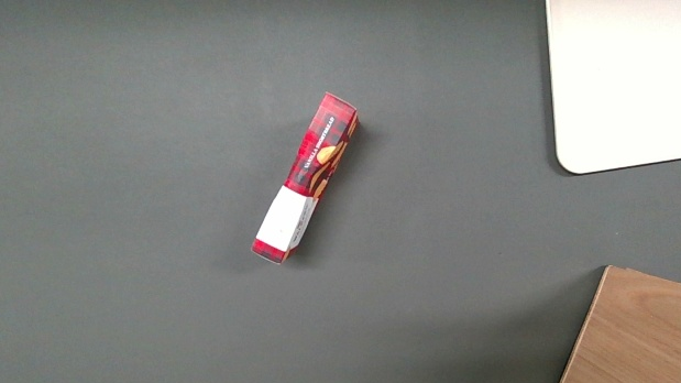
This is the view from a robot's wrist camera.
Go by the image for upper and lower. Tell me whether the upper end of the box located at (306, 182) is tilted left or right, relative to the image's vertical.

Right.

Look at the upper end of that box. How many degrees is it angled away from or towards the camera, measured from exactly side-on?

Towards the camera by 2°.

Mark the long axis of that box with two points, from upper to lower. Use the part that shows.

(346, 102) and (267, 259)

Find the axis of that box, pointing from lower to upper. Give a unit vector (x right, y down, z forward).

[0.46, -0.89, -0.02]

